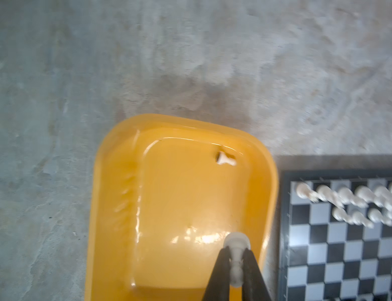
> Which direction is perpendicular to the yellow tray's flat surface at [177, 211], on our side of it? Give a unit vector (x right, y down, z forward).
[-0.07, 0.09, -0.99]
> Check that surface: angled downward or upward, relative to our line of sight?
Down.
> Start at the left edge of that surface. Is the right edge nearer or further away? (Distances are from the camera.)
Nearer.
